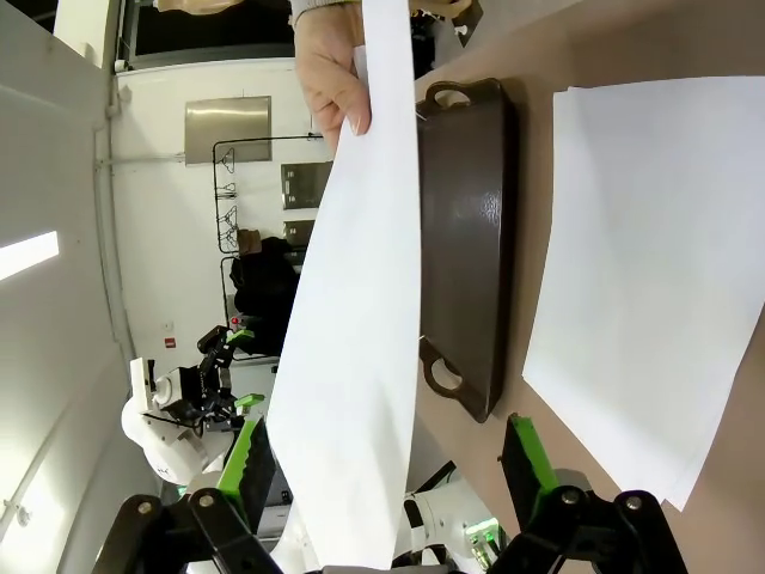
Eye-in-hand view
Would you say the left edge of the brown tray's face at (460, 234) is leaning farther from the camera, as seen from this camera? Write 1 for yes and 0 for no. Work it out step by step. Normal (right, down, forward): (-0.96, 0.10, -0.27)
Result: 1
